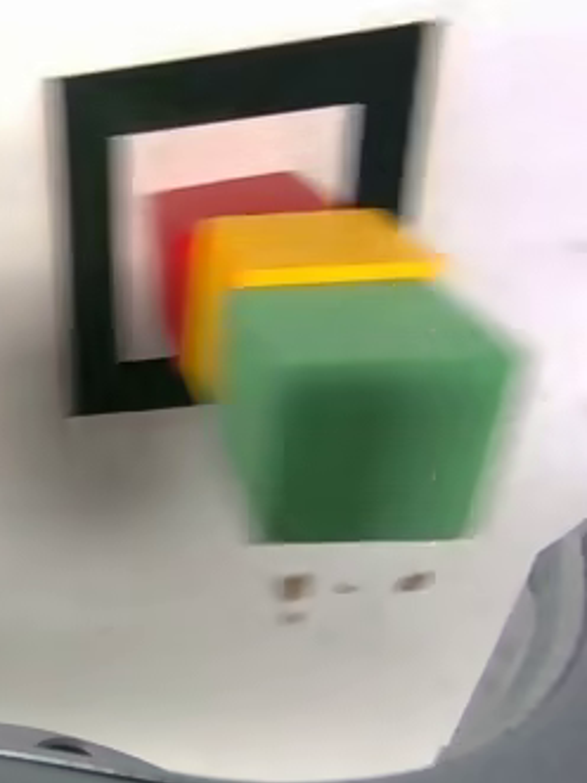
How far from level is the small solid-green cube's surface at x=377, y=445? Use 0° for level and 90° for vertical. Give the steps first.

Normal (right, down, forward): (0.25, 0.43, -0.87)
Up: (0.30, 0.44, -0.85)
Result: 3 degrees

